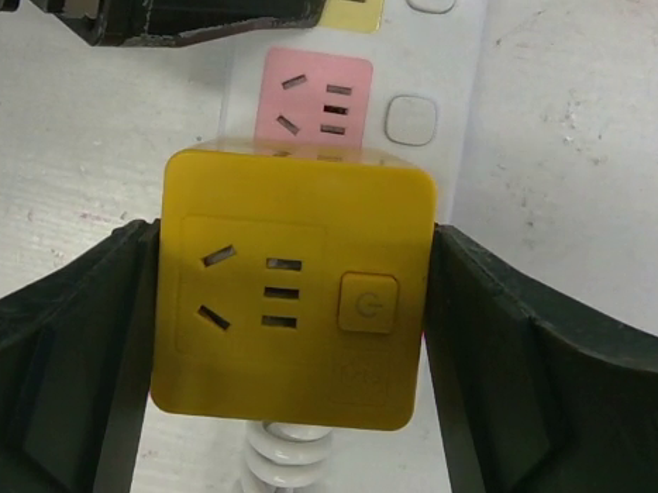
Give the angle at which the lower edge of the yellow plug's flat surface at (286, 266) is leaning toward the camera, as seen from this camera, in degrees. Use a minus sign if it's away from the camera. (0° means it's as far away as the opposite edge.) -15
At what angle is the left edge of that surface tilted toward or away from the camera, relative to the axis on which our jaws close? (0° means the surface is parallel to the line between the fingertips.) 0 deg
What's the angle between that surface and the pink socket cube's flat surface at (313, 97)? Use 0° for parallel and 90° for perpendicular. 2 deg
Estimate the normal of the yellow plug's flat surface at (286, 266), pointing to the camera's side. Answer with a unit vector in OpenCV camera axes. [0.04, 0.22, -0.97]
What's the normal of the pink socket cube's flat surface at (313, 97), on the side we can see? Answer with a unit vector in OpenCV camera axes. [0.03, 0.25, -0.97]
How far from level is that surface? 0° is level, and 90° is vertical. 1 deg
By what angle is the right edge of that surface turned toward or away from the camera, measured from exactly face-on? 0 deg
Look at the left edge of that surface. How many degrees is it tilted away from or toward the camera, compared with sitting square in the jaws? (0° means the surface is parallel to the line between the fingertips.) Away by 1 deg
